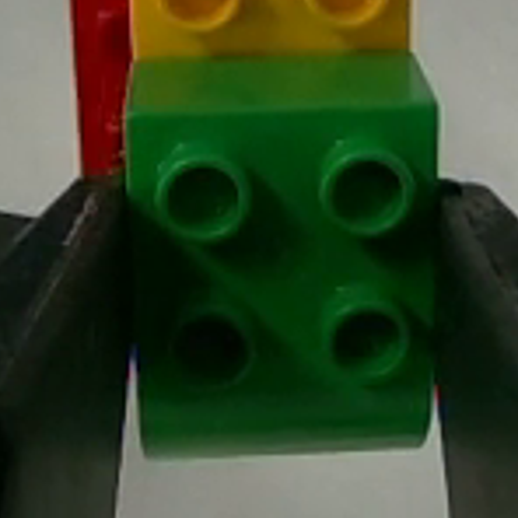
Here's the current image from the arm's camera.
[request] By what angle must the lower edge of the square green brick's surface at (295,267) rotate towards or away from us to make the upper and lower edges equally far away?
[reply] Turn it 23 degrees towards us.
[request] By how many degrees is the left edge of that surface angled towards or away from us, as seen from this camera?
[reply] 3 degrees towards us.
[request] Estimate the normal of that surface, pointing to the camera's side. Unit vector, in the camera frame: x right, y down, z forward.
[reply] x=0.02, y=0.38, z=-0.92
